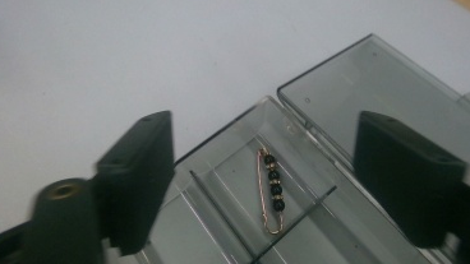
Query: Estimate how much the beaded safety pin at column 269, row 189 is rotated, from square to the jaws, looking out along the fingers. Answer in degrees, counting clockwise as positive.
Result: -6
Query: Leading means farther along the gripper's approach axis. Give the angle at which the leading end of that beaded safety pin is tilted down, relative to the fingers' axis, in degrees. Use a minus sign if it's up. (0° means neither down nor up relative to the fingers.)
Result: -46
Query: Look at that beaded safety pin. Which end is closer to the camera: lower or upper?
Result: lower
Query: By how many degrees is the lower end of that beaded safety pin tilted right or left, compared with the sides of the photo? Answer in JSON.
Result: {"direction": "right", "degrees": 7}
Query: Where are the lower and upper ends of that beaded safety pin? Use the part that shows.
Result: column 275, row 234 and column 264, row 148
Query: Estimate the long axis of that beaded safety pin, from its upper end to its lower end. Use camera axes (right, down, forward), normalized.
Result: x=0.08, y=0.92, z=-0.37
